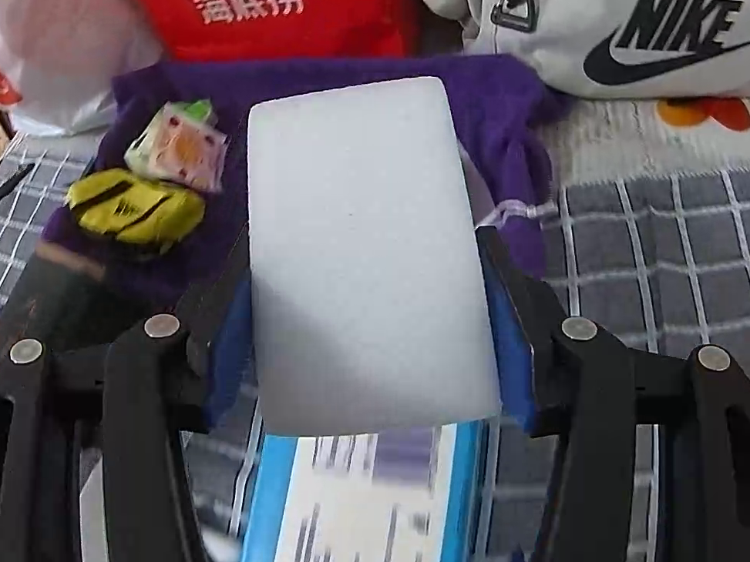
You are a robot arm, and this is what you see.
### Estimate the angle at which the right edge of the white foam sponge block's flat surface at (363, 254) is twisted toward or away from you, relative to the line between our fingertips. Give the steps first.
Normal (right, down, forward): (-0.07, -0.20, -0.98)
Line between the fingertips: (1.00, 0.00, 0.01)
Result: Toward by 5°

